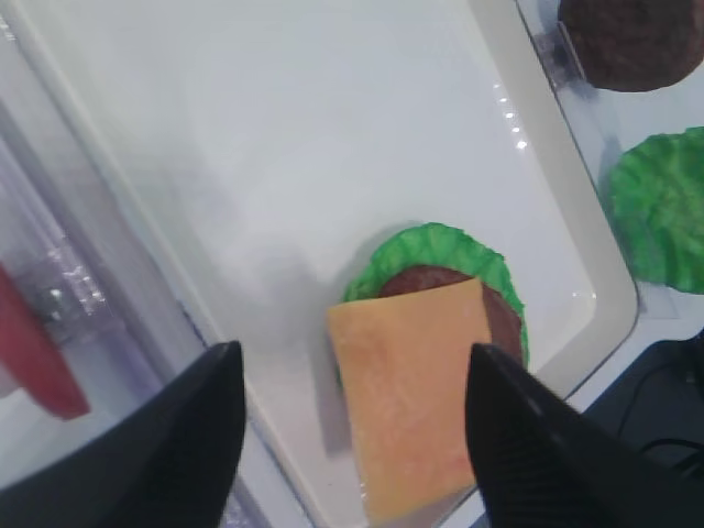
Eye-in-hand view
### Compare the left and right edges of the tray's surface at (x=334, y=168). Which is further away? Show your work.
Normal (right, down, forward): x=0.45, y=-0.02, z=-0.89
Result: right

